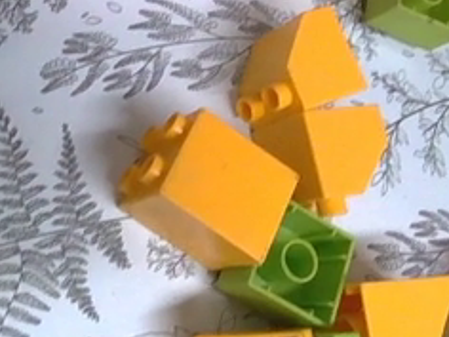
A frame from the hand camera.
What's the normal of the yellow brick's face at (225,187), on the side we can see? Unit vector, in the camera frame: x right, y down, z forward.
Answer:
x=0.49, y=-0.19, z=-0.85
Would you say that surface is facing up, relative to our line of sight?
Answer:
yes
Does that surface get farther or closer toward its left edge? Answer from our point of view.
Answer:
closer
